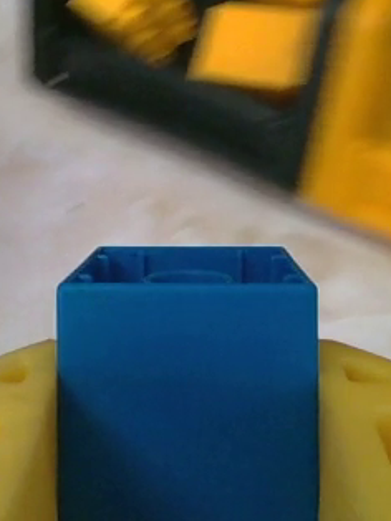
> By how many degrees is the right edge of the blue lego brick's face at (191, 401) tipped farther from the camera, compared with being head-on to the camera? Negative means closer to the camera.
-2
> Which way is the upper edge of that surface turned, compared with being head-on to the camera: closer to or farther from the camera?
closer
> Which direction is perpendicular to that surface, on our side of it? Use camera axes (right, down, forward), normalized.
x=-0.03, y=0.18, z=-0.98
